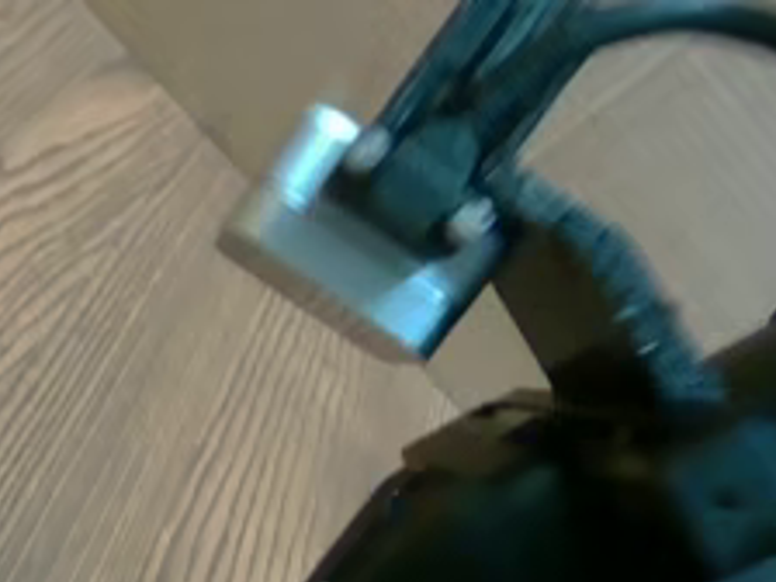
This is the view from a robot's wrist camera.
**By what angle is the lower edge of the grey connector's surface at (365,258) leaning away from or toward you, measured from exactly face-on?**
away from me by 4 degrees

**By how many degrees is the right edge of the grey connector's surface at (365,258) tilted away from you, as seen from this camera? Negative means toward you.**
1

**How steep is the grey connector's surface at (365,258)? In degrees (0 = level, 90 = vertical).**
76 degrees

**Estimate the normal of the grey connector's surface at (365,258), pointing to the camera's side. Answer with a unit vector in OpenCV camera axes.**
(0.04, 0.09, -1.00)

